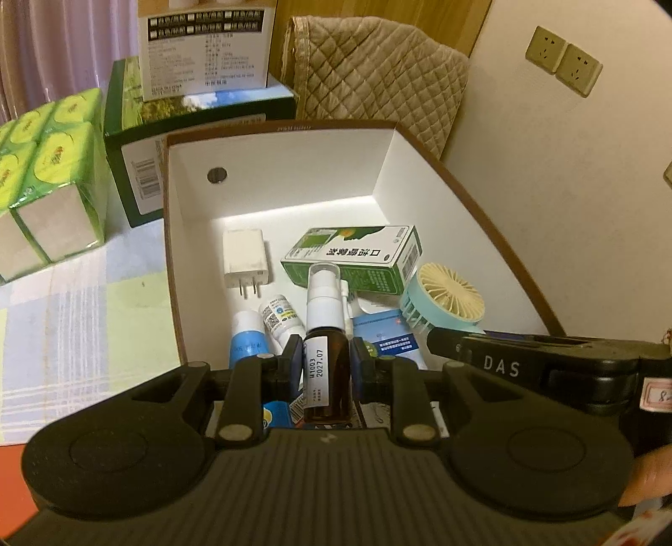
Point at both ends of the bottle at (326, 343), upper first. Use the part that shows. (324, 262) and (328, 424)
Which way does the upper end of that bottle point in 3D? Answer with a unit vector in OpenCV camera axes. (-0.04, -0.73, 0.68)
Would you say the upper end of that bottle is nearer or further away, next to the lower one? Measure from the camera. Further away.
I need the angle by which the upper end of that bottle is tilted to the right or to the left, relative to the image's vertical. Left by 2 degrees.
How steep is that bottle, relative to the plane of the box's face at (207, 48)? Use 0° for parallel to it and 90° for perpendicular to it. 68 degrees.
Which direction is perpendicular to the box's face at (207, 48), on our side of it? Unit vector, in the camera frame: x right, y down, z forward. (0.35, 0.81, -0.47)
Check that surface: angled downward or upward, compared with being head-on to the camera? Down.
